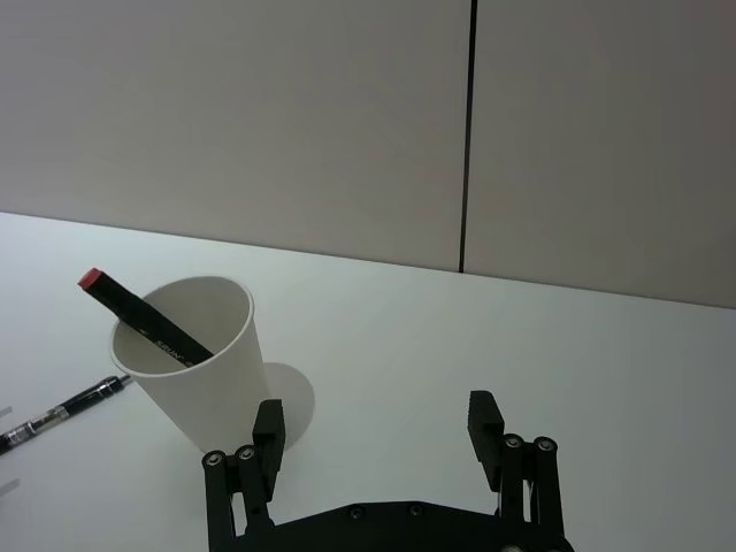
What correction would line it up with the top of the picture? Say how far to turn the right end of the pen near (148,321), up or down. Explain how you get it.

Ends: right (205,363); left (85,275)
Result: turn it up by 36°

